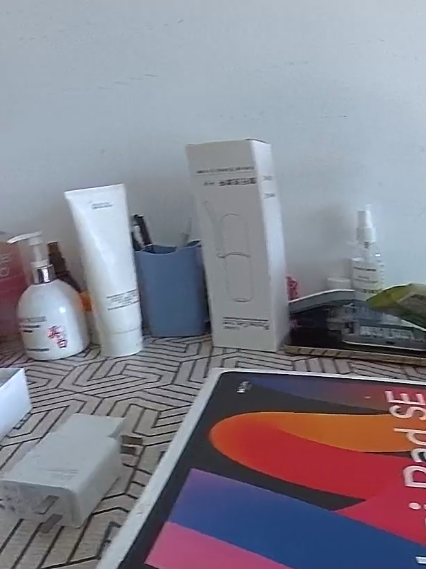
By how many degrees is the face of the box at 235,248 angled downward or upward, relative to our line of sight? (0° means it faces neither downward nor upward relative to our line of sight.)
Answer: 9° down
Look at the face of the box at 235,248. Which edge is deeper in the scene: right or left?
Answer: left
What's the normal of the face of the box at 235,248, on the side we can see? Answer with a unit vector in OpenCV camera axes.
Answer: [-0.35, 0.21, -0.91]
